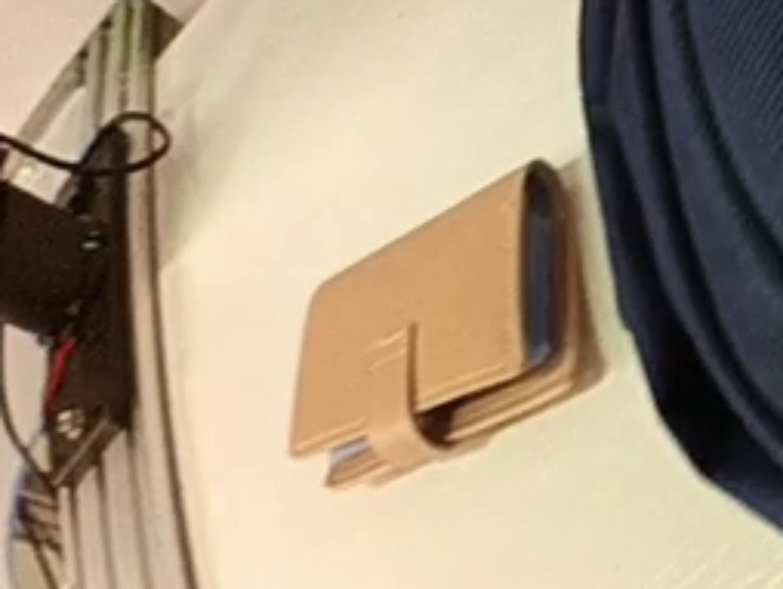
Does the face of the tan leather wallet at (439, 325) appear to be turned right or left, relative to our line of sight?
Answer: Left
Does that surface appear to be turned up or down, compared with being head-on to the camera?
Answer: Up
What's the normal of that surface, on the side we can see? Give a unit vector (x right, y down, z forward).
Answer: x=-0.73, y=-0.40, z=-0.56
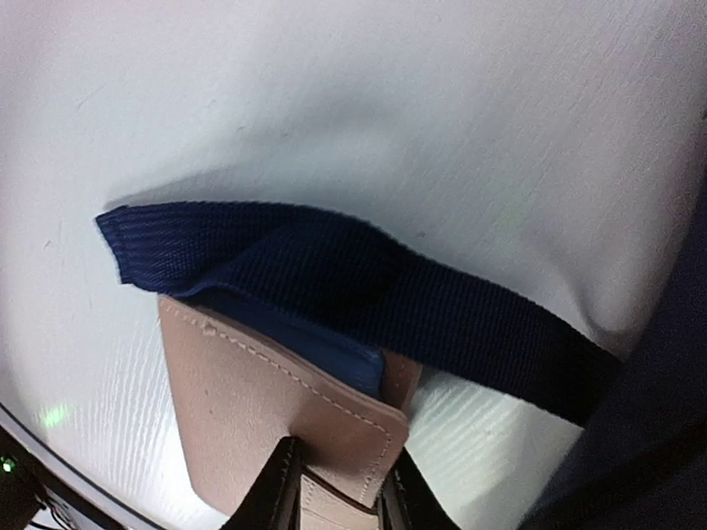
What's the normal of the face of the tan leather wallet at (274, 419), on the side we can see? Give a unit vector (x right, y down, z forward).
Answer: x=-0.40, y=0.31, z=-0.86
